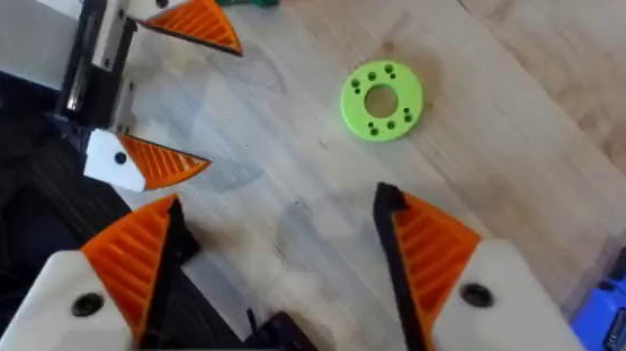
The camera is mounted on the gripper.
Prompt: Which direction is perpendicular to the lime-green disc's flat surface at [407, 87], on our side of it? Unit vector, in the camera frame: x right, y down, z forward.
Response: (-0.08, -0.05, -1.00)

